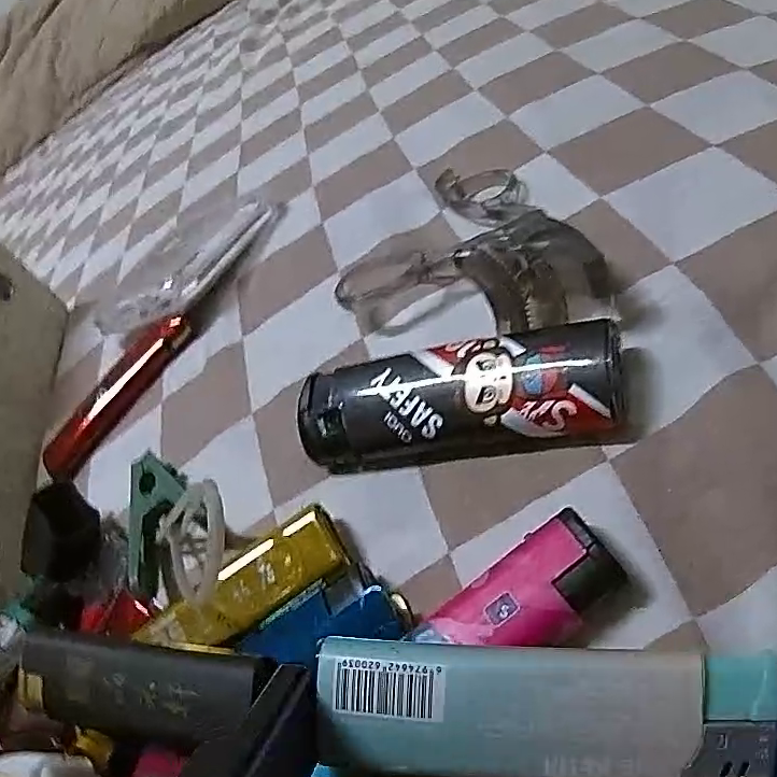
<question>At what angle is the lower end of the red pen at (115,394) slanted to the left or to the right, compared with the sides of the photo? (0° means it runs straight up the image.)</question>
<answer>40 degrees left.</answer>
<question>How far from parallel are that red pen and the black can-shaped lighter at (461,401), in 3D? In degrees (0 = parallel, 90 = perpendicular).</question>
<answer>51 degrees.</answer>
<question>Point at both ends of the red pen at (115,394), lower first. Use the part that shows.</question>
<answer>(50,477) and (184,316)</answer>
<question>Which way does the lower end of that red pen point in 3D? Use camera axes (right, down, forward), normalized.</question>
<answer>x=-0.68, y=0.71, z=-0.15</answer>
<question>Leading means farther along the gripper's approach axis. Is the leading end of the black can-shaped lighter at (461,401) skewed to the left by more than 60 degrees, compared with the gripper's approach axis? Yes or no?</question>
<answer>Yes.</answer>
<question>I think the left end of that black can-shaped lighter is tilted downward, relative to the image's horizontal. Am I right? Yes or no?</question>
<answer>Yes.</answer>
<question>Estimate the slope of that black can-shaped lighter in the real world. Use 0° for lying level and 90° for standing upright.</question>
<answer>1 degree.</answer>
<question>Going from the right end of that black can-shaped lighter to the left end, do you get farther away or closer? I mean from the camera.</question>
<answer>Farther away.</answer>
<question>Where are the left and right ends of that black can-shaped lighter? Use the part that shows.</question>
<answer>(298,428) and (626,378)</answer>
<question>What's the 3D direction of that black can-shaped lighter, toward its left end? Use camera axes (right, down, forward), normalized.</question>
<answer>x=-0.86, y=0.15, z=0.48</answer>
